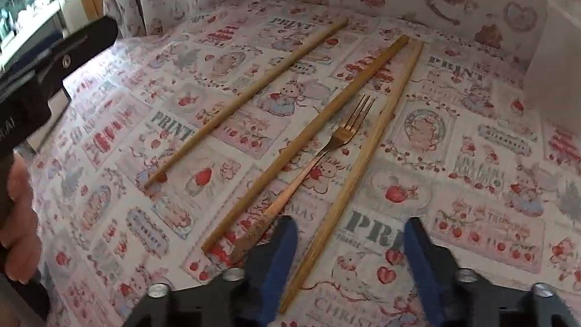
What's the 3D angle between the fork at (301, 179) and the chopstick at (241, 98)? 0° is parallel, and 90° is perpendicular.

2 deg

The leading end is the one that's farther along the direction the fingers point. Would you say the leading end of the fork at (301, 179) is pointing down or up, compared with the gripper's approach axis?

Up

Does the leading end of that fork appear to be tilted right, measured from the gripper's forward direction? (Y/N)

Y

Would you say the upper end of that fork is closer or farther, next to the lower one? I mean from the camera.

Farther

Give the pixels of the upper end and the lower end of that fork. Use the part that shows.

(375, 98) and (228, 261)

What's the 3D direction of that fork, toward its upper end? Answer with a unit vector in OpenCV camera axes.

[0.65, -0.68, 0.35]

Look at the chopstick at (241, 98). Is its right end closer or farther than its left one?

Farther

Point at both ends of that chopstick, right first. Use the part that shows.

(348, 19) and (147, 190)

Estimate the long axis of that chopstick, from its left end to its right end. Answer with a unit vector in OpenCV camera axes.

[0.62, -0.70, 0.36]

